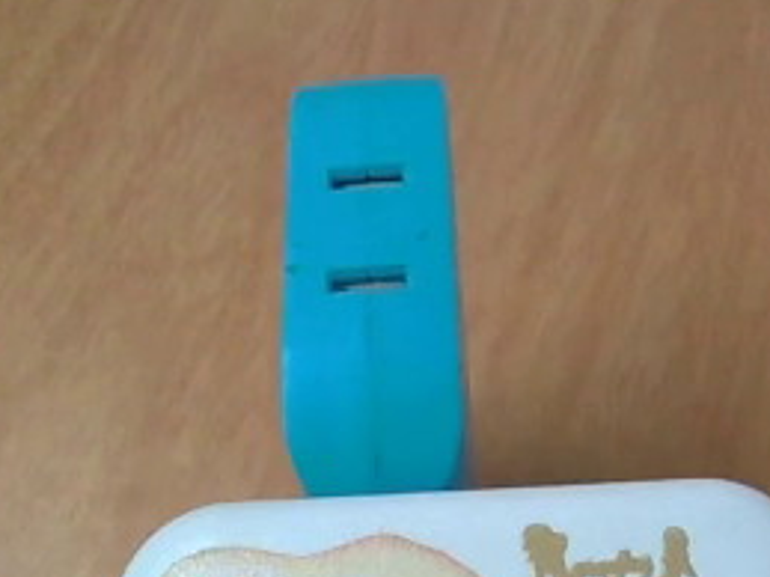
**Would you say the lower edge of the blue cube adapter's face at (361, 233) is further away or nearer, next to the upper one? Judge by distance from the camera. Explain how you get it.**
Normal (right, down, forward): [-0.10, -0.64, -0.77]
Result: nearer

